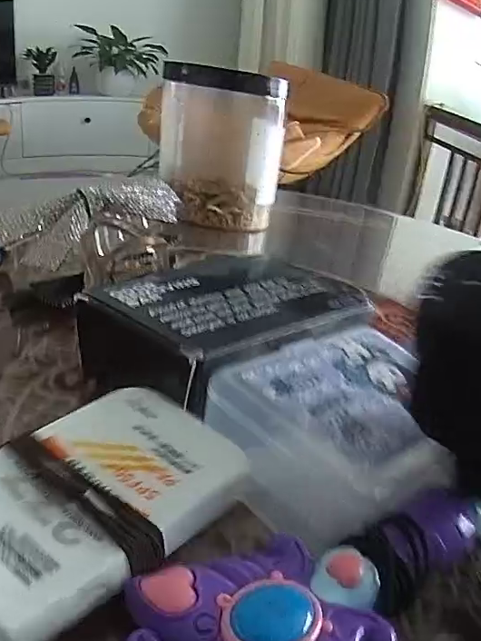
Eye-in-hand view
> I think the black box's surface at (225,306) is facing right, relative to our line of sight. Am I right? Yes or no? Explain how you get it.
Normal (right, down, forward): x=0.17, y=-0.88, z=-0.44
Result: yes
